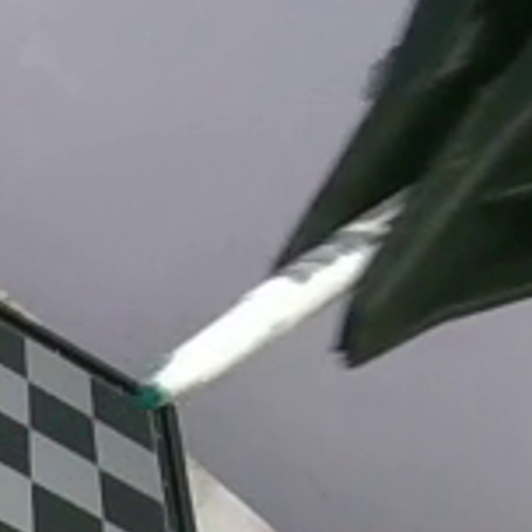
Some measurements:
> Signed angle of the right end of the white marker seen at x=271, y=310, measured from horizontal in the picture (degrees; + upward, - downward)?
35
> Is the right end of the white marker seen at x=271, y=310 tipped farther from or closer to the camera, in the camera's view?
Farther
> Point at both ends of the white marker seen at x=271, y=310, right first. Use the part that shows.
x=410, y=211 and x=142, y=402
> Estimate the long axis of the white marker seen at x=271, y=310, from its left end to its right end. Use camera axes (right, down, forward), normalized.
x=0.60, y=-0.40, z=0.70
